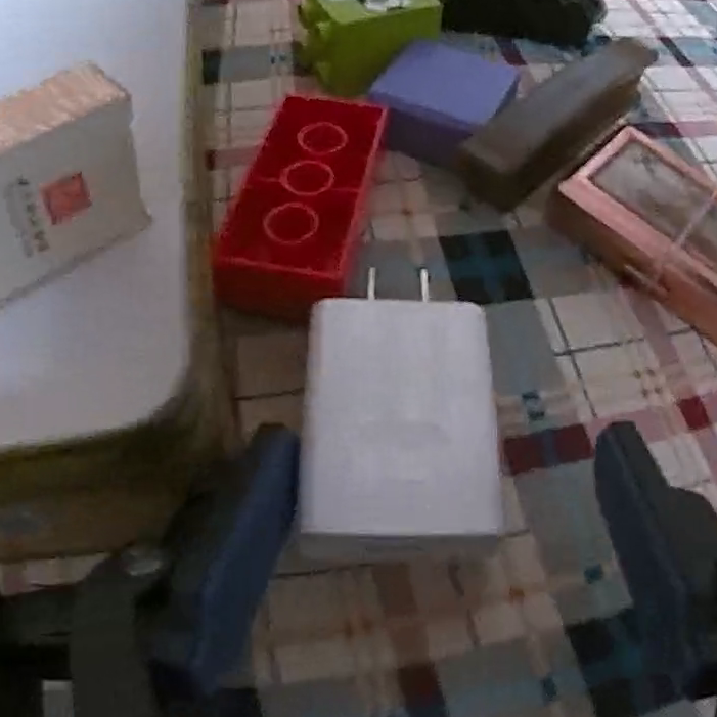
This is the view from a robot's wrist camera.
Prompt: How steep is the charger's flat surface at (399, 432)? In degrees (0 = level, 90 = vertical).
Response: 7°.

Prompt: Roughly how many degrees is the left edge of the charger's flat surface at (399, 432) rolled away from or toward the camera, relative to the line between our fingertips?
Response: 4° away.

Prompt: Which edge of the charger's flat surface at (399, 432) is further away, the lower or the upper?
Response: Upper.

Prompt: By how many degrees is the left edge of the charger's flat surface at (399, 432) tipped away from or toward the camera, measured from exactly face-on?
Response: 7° away.

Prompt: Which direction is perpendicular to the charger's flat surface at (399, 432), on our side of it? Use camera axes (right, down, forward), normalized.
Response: x=-0.16, y=-0.54, z=-0.82

